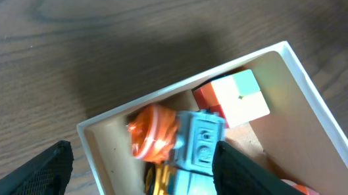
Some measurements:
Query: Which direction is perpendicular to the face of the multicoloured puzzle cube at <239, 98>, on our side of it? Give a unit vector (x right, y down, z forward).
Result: (0.26, -0.12, -0.96)
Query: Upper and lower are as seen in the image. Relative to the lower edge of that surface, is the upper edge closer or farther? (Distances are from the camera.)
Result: farther
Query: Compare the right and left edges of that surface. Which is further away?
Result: right
